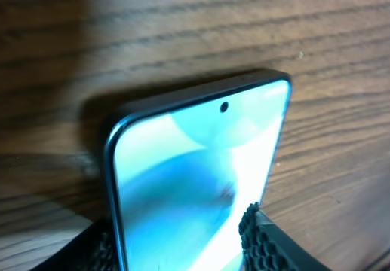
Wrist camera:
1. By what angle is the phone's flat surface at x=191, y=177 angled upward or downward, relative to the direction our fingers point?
Down by 2°.
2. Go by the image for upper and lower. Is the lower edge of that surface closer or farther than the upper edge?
Farther.
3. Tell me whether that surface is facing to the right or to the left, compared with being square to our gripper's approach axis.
Right.
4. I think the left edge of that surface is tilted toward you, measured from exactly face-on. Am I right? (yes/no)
Yes.
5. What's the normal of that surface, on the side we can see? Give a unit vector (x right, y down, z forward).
x=0.55, y=0.42, z=-0.72
